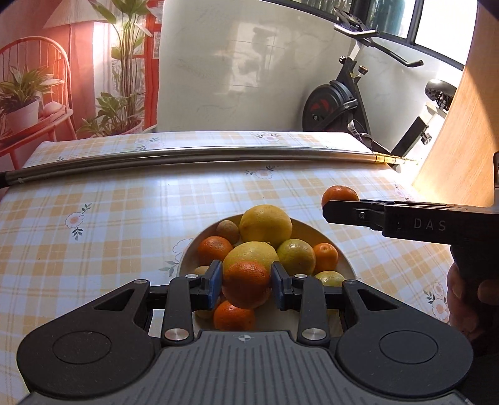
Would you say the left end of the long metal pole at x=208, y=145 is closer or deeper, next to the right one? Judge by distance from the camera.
Closer
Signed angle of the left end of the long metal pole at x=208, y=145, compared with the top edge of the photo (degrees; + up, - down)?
-2
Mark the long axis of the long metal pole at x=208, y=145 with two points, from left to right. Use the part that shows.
x=4, y=170 and x=416, y=158
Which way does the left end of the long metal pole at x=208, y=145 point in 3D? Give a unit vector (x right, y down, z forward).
[-0.95, 0.07, -0.32]
